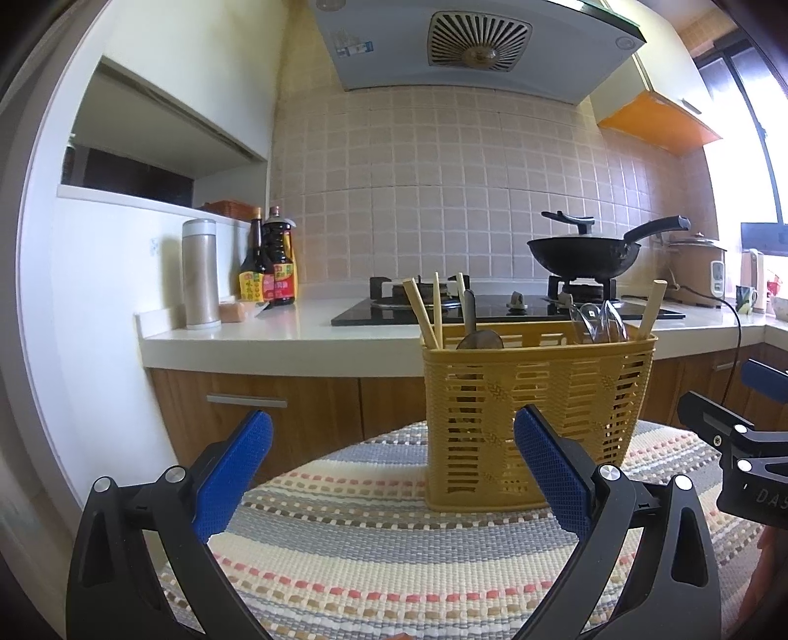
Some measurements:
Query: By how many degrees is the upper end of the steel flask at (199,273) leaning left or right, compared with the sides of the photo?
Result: left by 3 deg
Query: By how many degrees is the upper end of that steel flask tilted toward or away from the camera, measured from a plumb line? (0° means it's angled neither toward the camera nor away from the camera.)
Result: away by 2 deg
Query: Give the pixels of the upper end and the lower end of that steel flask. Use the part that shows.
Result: (198,218) and (204,328)
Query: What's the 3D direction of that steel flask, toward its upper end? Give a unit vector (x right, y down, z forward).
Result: x=-0.04, y=-0.99, z=-0.15
